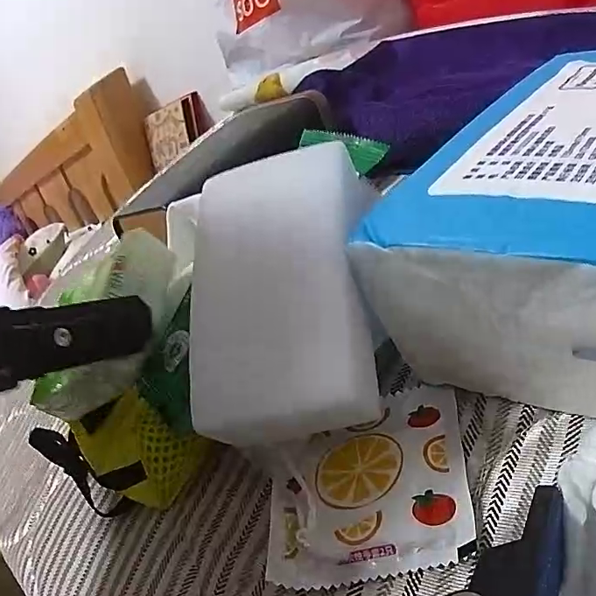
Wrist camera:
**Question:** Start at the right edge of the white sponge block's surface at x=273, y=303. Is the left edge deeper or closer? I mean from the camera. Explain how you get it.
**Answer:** Normal (right, down, forward): (-0.40, -0.38, -0.83)
Result: deeper

